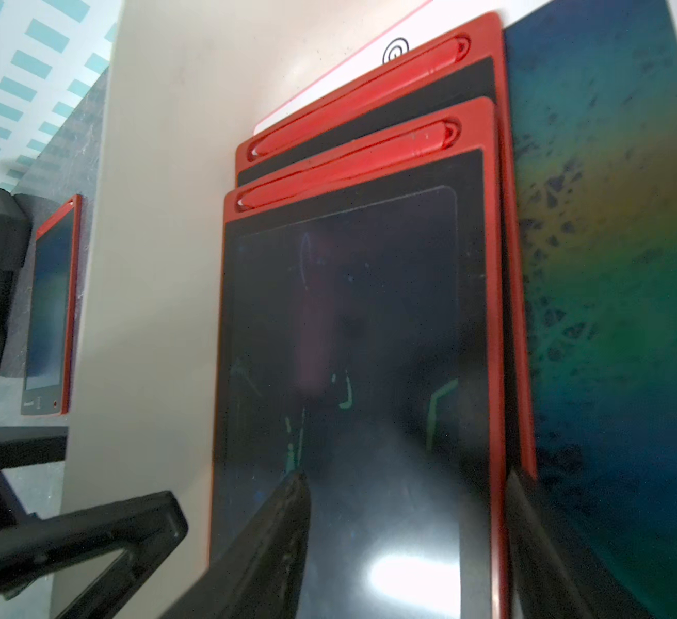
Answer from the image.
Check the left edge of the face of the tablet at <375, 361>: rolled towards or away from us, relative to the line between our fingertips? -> away
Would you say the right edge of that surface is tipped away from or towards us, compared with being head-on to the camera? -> towards
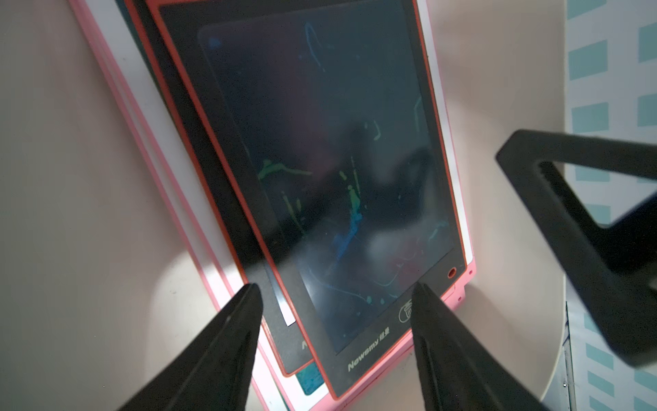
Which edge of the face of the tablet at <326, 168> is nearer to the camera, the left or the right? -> left
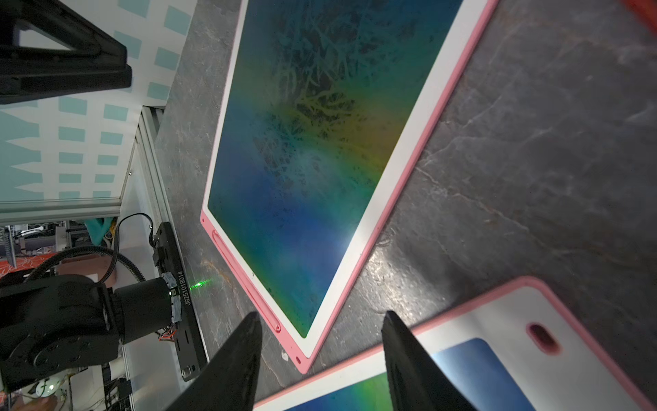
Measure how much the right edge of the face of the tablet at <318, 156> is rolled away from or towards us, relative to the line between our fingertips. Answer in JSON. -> {"direction": "towards", "degrees": 39}
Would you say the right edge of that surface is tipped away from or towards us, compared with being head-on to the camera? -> towards
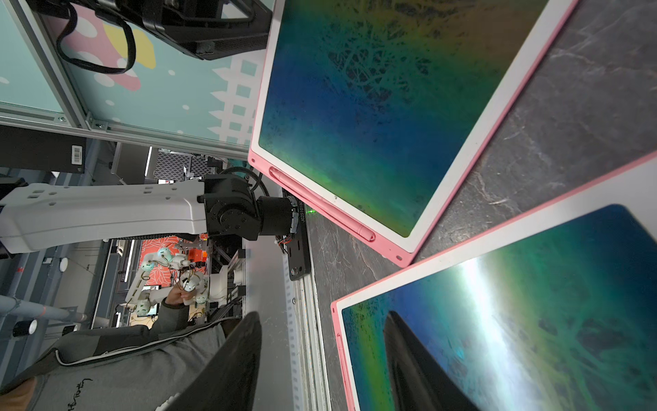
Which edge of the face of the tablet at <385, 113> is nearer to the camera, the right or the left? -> right
